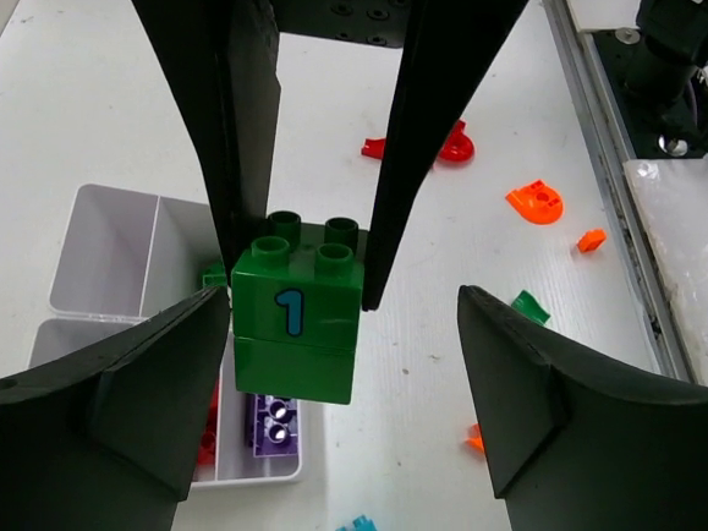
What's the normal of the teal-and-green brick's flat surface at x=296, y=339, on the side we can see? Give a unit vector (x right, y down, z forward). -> (-0.09, 0.49, -0.87)
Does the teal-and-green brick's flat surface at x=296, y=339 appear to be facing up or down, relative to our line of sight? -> Down
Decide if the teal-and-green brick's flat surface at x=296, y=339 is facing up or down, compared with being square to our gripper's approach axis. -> Up
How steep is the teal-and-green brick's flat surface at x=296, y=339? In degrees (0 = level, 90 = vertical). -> 56 deg
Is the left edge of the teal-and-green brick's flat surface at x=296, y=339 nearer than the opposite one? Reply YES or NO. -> NO
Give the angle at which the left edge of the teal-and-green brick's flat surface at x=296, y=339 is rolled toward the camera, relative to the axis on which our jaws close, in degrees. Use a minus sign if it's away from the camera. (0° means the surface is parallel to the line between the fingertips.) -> -5
